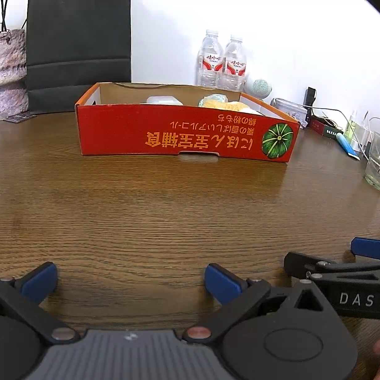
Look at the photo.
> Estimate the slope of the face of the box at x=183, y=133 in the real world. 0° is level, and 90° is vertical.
87 degrees
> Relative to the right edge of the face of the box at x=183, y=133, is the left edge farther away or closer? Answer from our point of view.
closer
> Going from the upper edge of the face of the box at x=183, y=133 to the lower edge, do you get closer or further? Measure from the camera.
further
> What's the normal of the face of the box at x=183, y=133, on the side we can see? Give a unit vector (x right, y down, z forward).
x=0.22, y=0.59, z=-0.77
